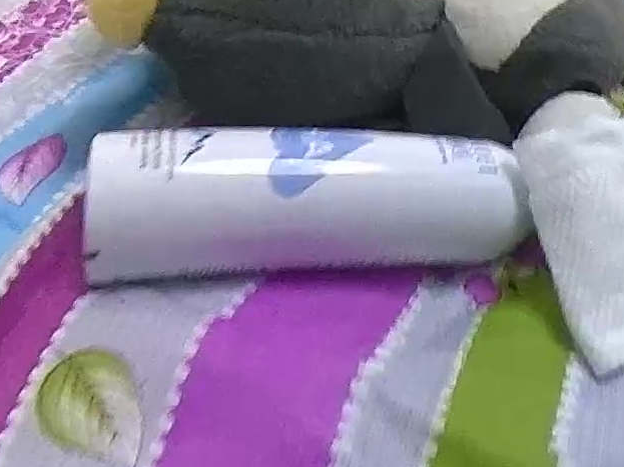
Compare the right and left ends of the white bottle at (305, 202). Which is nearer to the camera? Left
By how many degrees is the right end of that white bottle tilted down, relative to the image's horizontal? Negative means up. 0
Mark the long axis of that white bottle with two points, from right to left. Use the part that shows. (533, 212) and (84, 209)
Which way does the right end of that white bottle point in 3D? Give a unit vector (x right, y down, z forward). x=0.97, y=0.03, z=0.26
